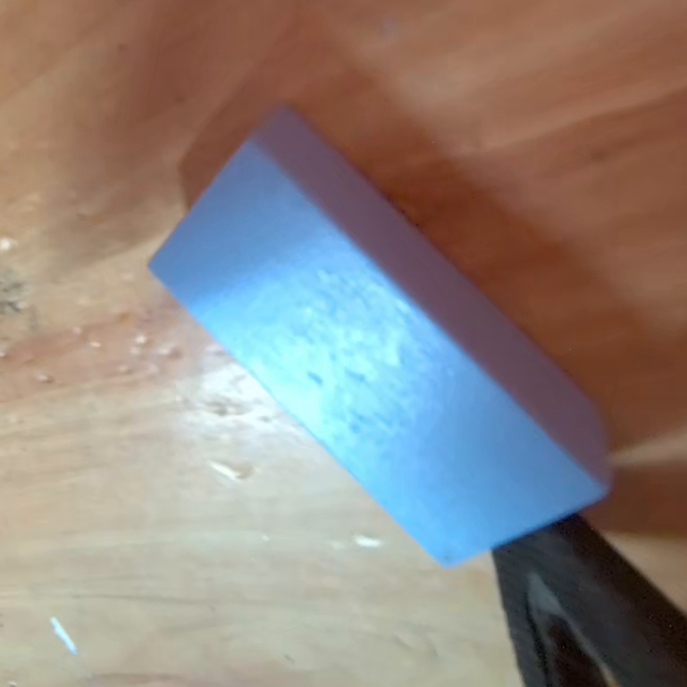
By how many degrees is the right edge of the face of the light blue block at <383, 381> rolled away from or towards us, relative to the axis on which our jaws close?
22° towards
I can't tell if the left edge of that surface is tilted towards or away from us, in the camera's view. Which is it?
away
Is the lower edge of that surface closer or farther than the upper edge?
farther
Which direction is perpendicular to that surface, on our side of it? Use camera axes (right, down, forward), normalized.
[-0.22, 0.48, -0.85]
